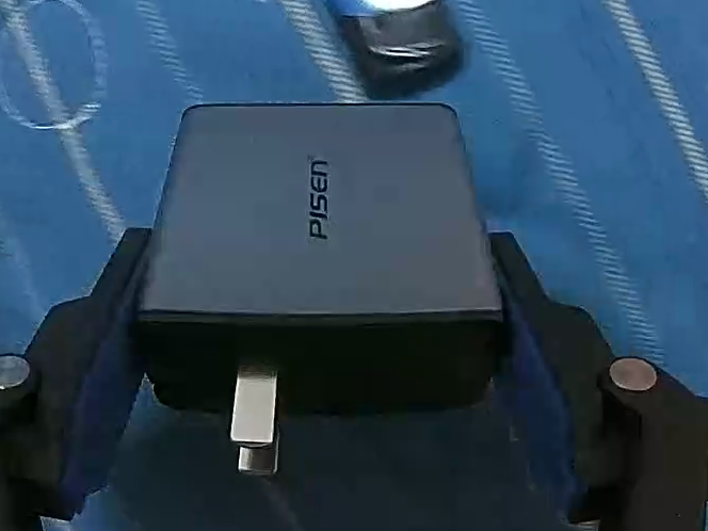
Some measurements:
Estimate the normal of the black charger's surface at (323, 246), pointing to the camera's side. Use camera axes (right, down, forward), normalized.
x=0.02, y=-0.59, z=-0.81
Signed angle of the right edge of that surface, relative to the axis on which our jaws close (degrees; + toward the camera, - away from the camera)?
2
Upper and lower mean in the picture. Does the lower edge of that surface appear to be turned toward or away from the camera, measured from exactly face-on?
Toward.
